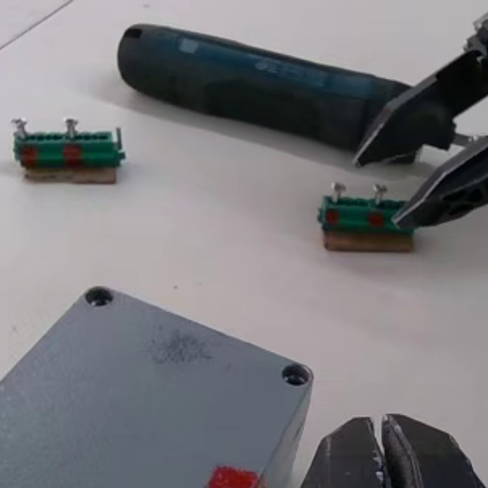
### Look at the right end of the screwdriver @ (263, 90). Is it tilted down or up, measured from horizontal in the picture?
down

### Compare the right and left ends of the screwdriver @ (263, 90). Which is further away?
the left end

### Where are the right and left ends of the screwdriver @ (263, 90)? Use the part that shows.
(398, 125) and (118, 53)

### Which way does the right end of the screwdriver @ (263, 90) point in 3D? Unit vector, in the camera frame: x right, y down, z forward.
x=0.94, y=0.25, z=-0.25

